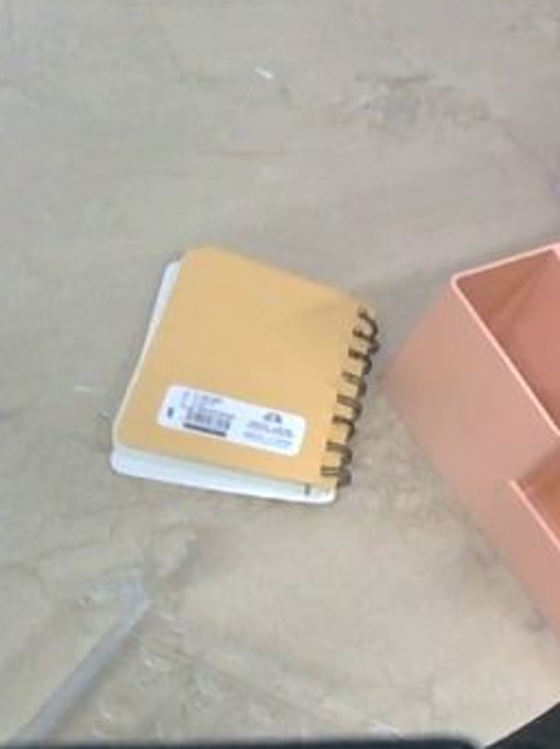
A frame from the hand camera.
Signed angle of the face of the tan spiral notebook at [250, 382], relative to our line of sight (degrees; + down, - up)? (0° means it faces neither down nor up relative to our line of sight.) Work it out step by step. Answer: Normal (right, down, forward): (0.21, -0.52, -0.83)
Result: -32
